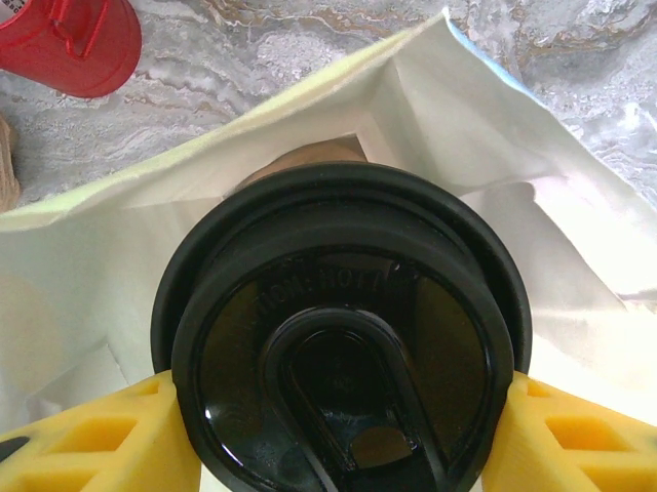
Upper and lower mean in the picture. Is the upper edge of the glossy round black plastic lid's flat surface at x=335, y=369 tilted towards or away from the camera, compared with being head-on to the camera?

towards the camera

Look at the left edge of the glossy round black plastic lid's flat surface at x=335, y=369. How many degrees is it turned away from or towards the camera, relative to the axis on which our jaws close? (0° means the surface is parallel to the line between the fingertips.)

towards the camera by 1 degree

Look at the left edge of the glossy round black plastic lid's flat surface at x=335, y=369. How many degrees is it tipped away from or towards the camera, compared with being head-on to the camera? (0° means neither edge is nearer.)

towards the camera by 1 degree

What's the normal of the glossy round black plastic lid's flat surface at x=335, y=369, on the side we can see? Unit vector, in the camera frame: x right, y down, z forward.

(-0.01, 0.27, -0.96)

